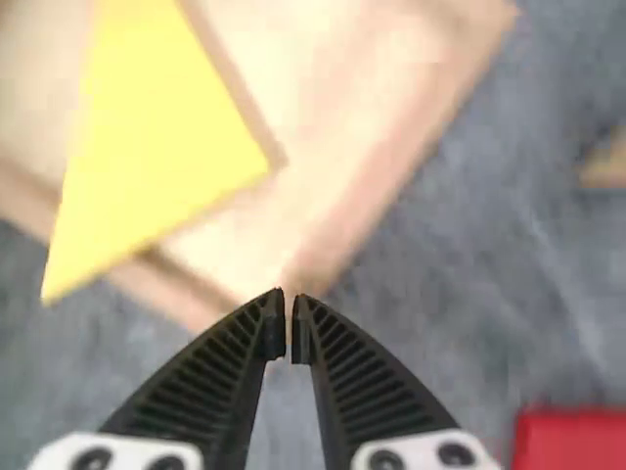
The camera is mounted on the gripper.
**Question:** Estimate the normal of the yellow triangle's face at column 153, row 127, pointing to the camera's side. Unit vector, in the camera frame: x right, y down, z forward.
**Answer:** x=0.01, y=0.18, z=-0.98

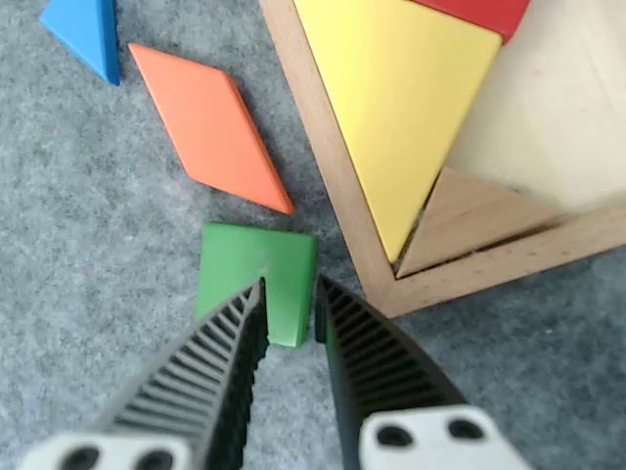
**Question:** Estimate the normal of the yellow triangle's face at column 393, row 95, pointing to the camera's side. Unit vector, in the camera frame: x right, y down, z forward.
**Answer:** x=-0.16, y=0.04, z=-0.99

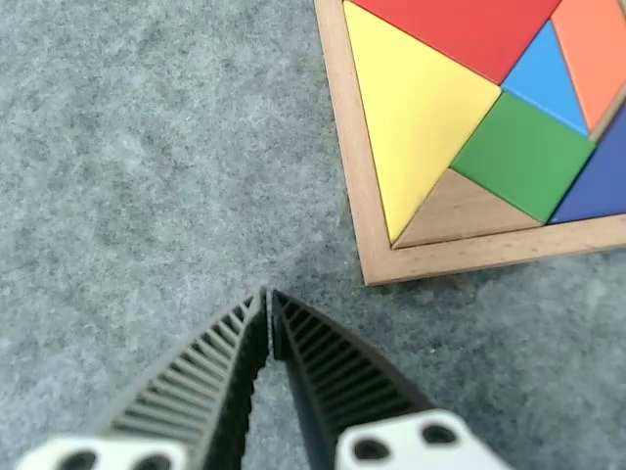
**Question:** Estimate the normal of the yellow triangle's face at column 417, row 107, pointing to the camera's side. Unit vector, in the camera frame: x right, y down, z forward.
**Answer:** x=-0.06, y=-0.23, z=-0.97

